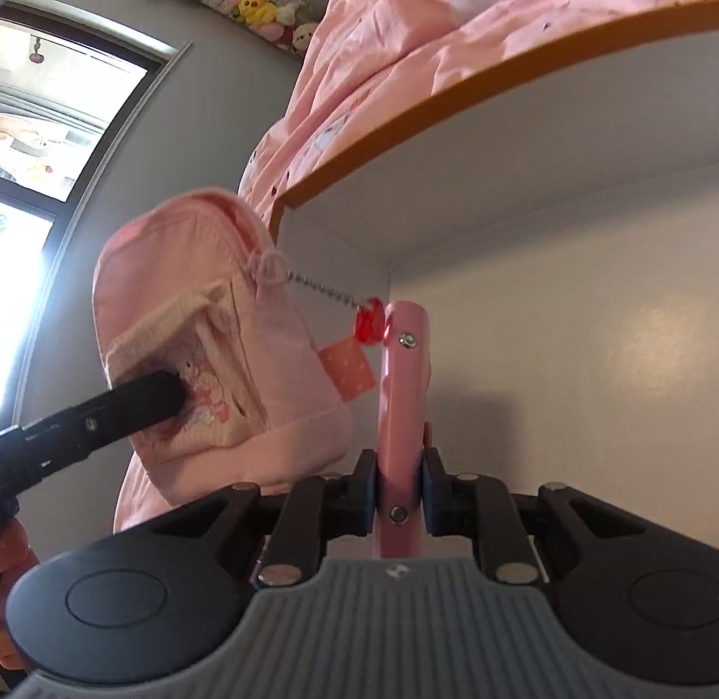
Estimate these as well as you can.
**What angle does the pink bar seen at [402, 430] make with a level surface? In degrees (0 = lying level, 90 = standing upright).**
2 deg

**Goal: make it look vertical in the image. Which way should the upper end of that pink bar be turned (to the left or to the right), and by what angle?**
Turn it left by 2 deg

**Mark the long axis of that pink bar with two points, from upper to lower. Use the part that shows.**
[406, 300] and [397, 558]

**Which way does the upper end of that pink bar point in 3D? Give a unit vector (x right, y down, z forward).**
x=0.06, y=-0.98, z=0.21

